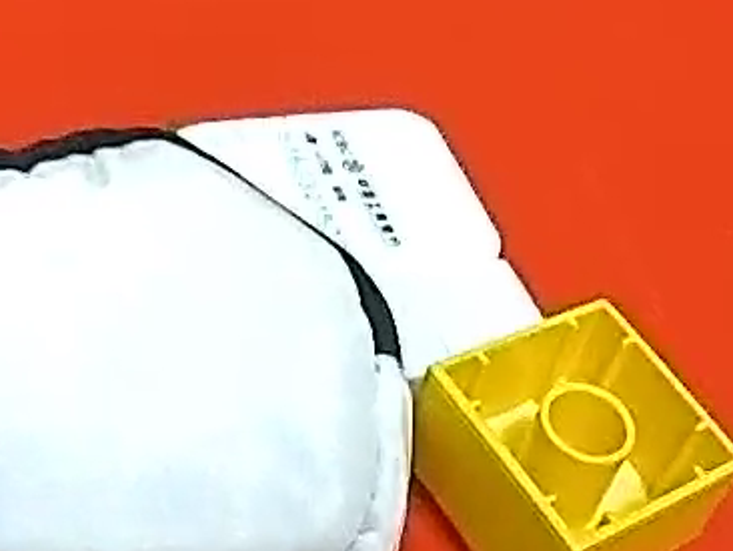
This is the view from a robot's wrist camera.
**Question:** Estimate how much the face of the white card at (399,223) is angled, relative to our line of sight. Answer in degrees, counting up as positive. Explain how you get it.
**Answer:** Normal (right, down, forward): (0.21, -0.71, -0.68)
Result: 49

